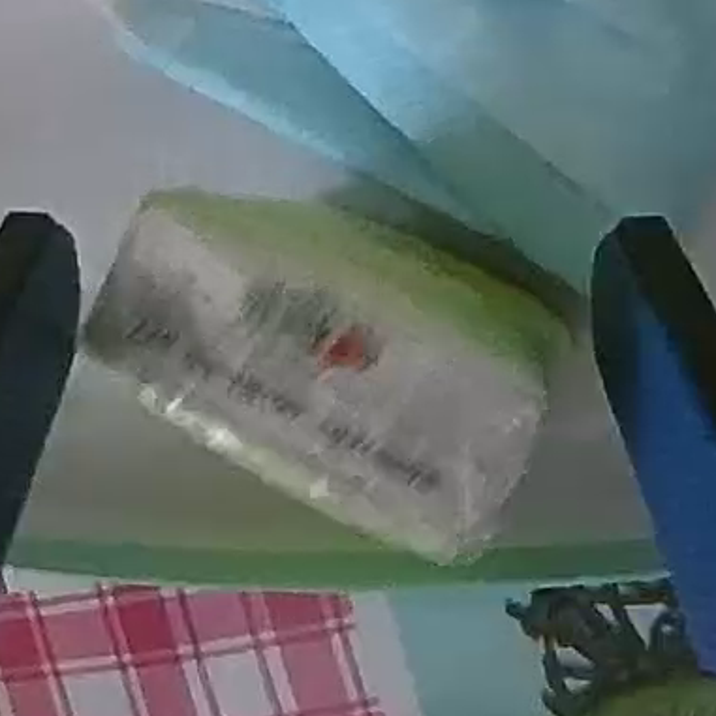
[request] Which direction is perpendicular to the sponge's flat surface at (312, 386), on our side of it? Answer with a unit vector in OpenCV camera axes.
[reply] x=-0.19, y=0.10, z=-0.98
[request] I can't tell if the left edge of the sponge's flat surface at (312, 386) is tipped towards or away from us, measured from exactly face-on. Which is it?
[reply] Away from us.
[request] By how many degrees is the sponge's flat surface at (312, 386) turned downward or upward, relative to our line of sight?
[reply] 7 degrees downward.
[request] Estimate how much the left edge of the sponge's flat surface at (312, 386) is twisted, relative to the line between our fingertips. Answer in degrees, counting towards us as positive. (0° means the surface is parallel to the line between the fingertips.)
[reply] -13
